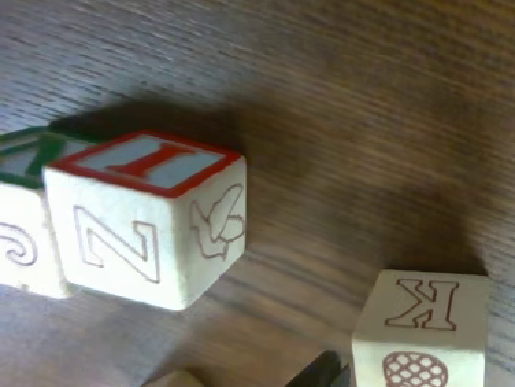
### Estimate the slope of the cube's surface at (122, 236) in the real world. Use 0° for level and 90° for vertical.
1 deg

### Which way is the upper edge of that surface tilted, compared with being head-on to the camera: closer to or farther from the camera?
closer

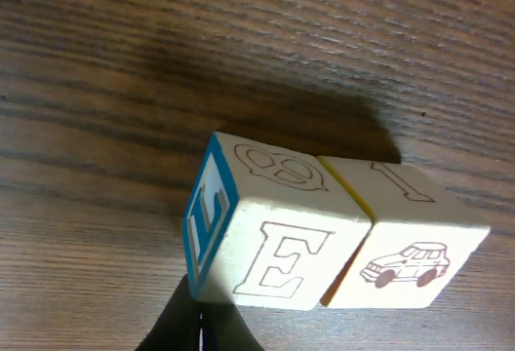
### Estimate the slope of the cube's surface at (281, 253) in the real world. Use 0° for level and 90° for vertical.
4 deg

